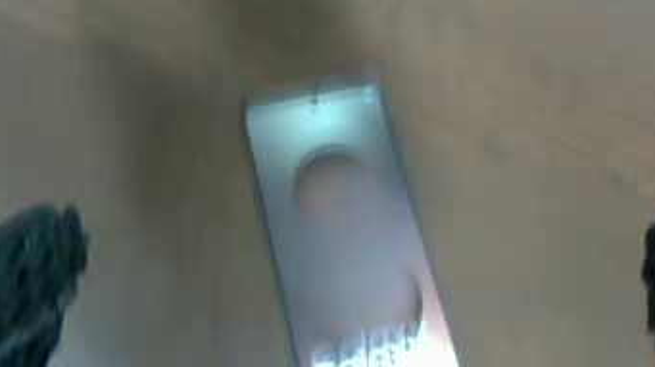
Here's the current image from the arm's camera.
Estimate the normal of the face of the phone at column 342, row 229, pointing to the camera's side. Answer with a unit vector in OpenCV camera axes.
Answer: [0.23, -0.17, -0.96]
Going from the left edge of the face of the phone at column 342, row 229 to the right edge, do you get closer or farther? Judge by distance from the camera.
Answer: Farther
